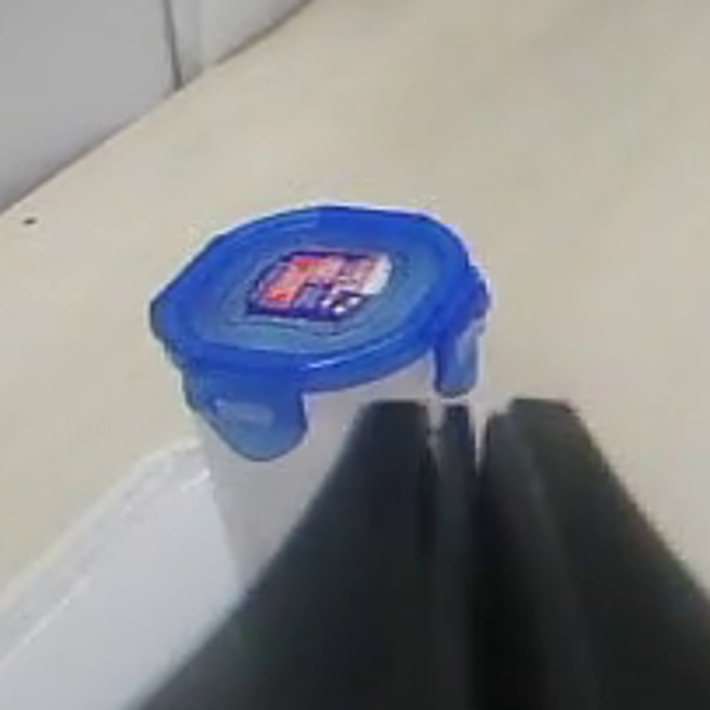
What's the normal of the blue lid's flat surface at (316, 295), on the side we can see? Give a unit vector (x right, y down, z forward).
(-0.14, -0.81, -0.57)

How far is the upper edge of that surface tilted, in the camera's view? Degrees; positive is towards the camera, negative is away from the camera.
-57

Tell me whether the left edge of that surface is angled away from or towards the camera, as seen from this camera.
away from the camera

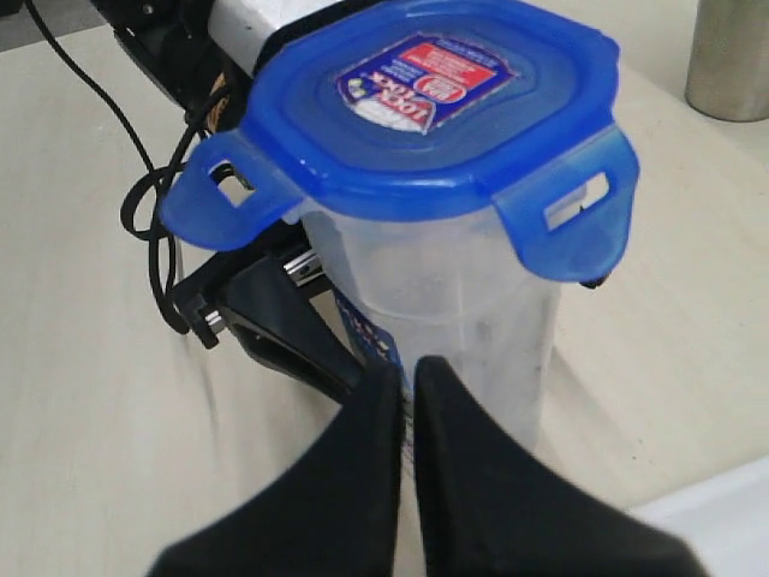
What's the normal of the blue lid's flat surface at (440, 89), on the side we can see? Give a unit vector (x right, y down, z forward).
(-0.15, -0.65, -0.75)

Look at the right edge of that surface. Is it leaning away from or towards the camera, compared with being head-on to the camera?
towards the camera

